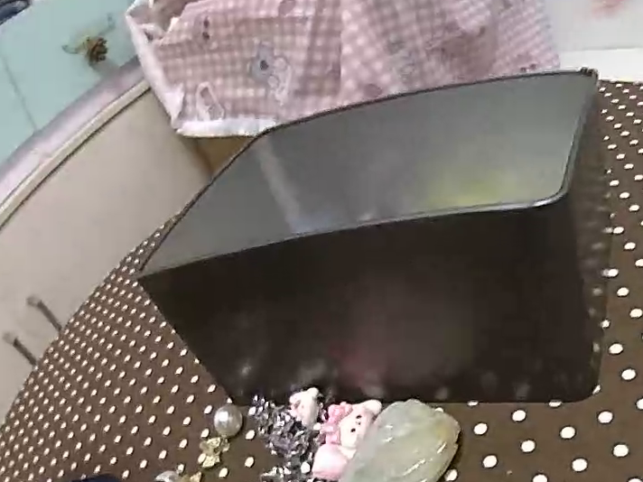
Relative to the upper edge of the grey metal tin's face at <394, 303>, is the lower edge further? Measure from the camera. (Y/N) Y
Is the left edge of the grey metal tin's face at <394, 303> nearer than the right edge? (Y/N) N
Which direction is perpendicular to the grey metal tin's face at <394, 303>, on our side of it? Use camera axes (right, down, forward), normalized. (-0.39, 0.60, -0.70)
